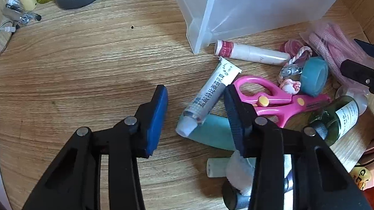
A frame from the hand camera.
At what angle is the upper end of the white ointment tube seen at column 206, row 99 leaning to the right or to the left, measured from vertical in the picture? right by 36 degrees
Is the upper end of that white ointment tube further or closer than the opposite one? further
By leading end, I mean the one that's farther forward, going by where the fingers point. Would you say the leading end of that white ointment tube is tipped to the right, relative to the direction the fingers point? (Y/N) Y
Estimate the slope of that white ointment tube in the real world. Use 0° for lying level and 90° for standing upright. 0 degrees
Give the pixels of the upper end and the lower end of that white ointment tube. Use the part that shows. column 231, row 63 and column 179, row 134
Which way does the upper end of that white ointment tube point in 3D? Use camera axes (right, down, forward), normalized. [0.59, -0.76, 0.26]
